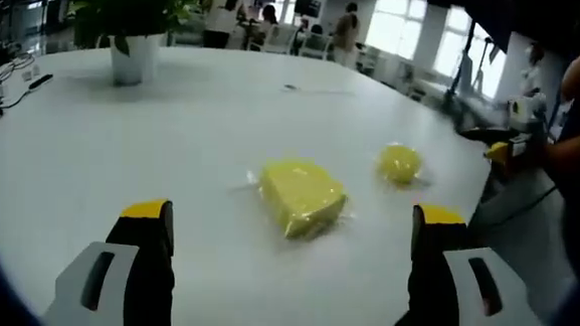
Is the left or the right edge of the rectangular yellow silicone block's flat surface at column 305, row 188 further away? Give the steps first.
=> Normal (right, down, forward): (0.19, -0.76, -0.62)
Result: The right edge.
